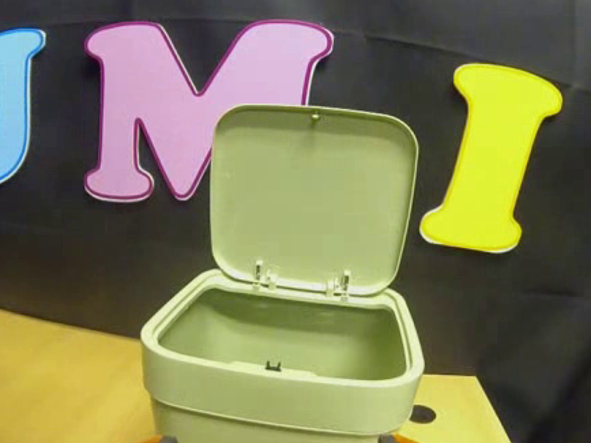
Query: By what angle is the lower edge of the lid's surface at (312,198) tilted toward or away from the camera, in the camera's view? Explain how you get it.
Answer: Normal (right, down, forward): x=-0.13, y=0.23, z=-0.96
Result: 10° away from the camera
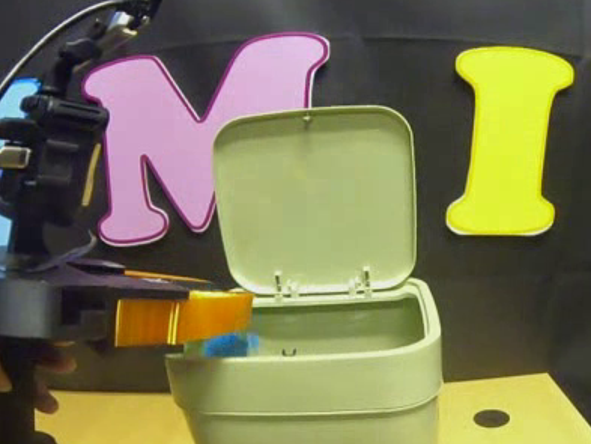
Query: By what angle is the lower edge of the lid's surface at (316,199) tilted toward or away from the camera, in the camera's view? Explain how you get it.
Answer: Normal (right, down, forward): x=-0.19, y=0.17, z=-0.97
Result: 7° away from the camera
